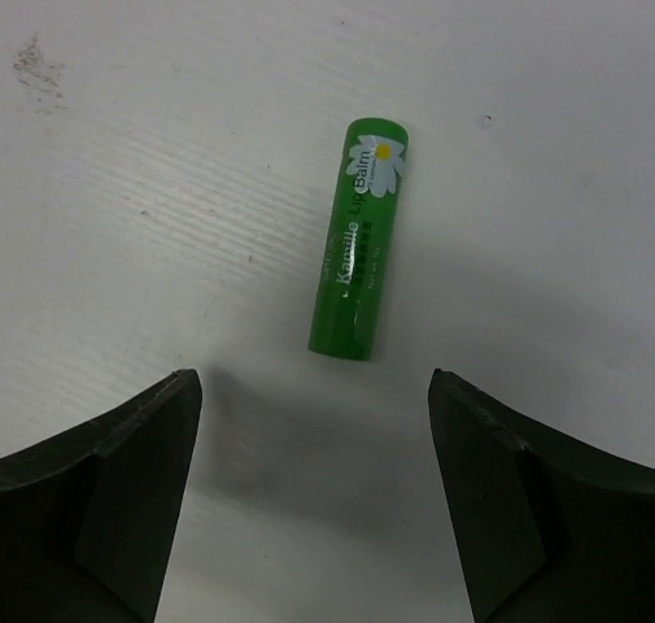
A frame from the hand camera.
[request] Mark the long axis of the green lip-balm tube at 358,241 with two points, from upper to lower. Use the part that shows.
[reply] 379,118 and 339,357
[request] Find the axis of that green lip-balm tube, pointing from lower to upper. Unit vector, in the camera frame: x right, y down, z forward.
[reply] x=0.16, y=-0.98, z=-0.11
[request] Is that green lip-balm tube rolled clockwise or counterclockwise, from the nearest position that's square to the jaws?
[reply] clockwise
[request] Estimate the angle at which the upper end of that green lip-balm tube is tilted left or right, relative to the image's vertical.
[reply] right by 10°
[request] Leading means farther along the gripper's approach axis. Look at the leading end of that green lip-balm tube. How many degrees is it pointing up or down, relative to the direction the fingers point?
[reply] up by 47°
